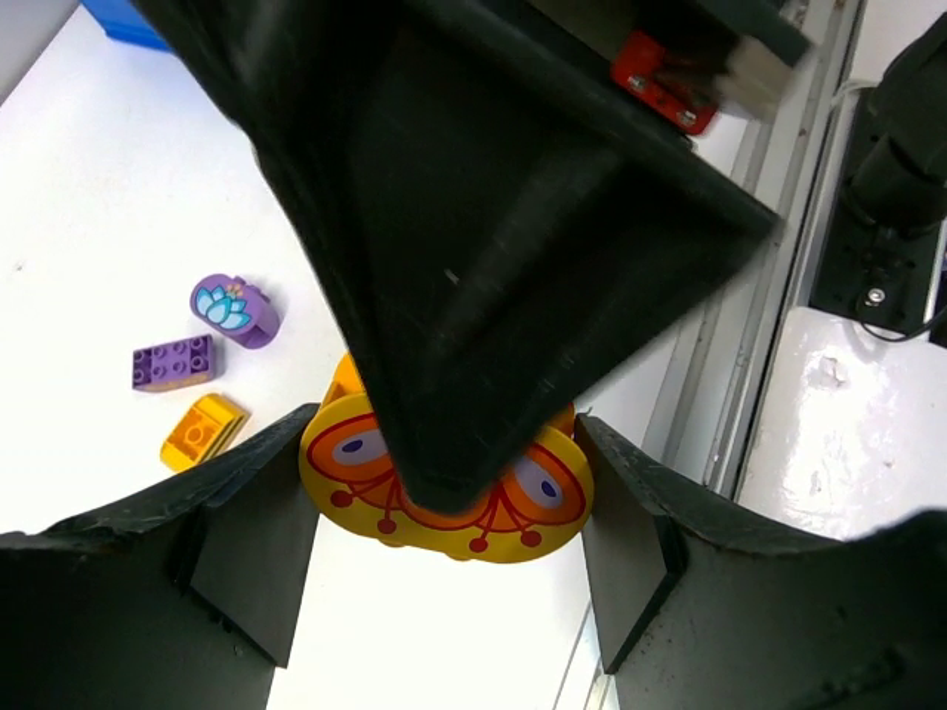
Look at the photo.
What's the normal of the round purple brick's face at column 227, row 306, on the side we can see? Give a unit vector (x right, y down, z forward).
[-0.12, -0.34, -0.93]
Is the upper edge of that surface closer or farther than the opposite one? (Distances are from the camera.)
Farther.
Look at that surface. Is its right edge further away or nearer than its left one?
Nearer.
